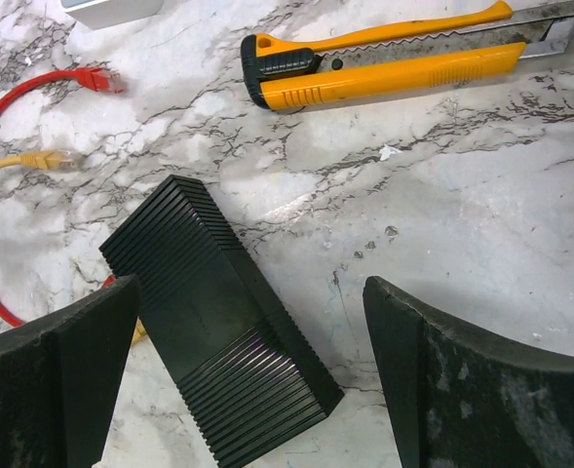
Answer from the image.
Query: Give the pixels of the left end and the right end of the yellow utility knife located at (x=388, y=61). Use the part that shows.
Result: (x=245, y=86) and (x=573, y=27)
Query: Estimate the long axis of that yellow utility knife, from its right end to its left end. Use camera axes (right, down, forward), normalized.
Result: (-0.95, 0.02, 0.32)
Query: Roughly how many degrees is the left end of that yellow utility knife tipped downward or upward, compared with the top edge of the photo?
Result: 10° down
